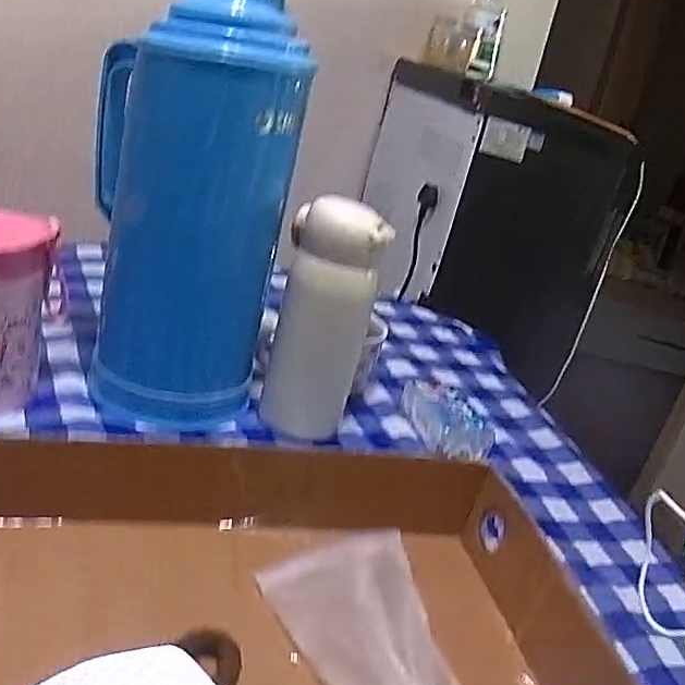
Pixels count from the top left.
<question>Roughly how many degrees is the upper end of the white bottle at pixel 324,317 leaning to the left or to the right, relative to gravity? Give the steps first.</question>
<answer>Ends: upper 349,198; lower 298,437
Axis, lower to upper (right, down, forward): x=0.21, y=-0.90, z=-0.37
Up: x=0.26, y=-0.89, z=-0.37
Result: 3° to the left</answer>
